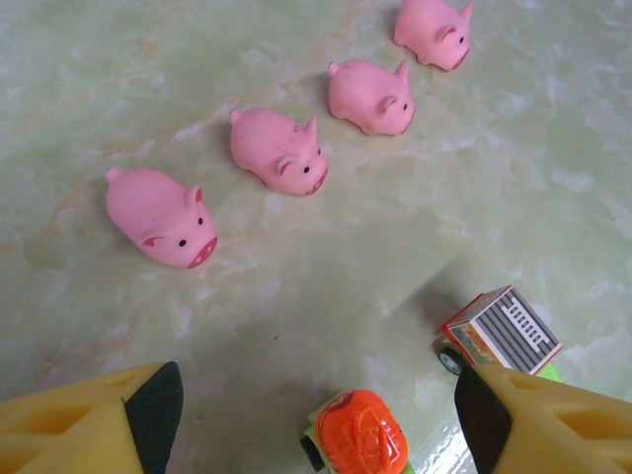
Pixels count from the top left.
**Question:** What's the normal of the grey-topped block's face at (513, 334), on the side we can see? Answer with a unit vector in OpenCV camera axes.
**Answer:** x=0.14, y=-0.35, z=-0.93

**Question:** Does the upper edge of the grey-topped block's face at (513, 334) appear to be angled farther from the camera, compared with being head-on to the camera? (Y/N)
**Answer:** Y

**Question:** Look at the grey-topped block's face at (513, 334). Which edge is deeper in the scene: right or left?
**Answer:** the right edge

